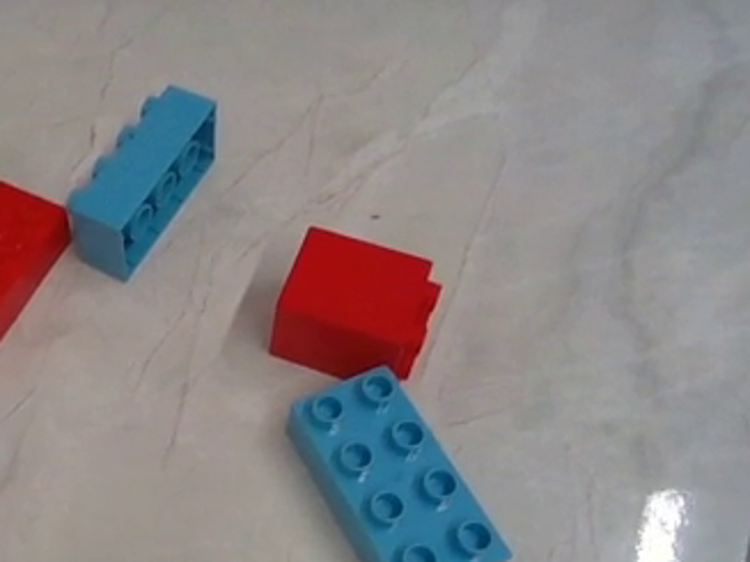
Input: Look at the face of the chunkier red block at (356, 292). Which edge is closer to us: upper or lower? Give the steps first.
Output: Normal (right, down, forward): x=0.18, y=-0.53, z=-0.83
Result: Lower
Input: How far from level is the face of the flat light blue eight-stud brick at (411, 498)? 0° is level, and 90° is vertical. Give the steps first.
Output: Normal (right, down, forward): x=0.14, y=-0.54, z=-0.83
Up: x=0.17, y=-0.54, z=-0.82
Result: 2 deg
